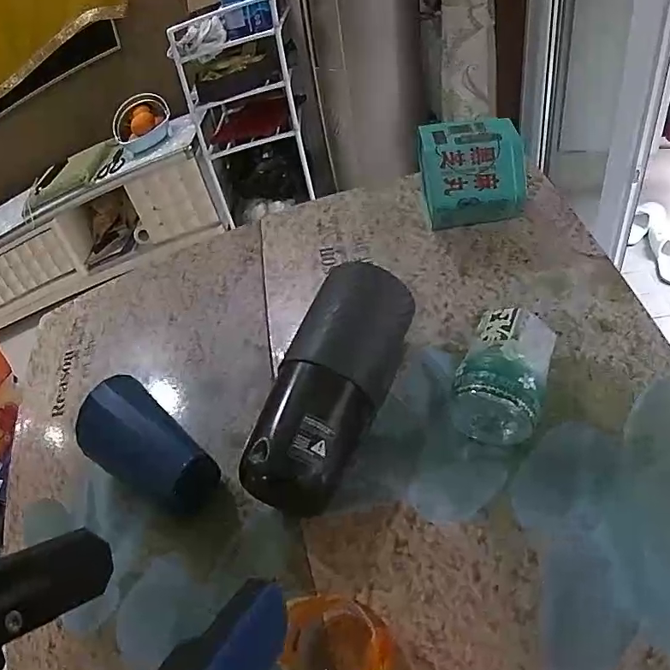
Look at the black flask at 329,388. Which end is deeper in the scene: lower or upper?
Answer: Upper.
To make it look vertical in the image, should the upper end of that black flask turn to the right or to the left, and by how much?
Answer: Turn it left by 24 deg.
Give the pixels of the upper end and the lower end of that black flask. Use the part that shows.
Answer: 386,271 and 279,509
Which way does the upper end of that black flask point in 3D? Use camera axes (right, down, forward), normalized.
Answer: (0.39, -0.79, 0.48)
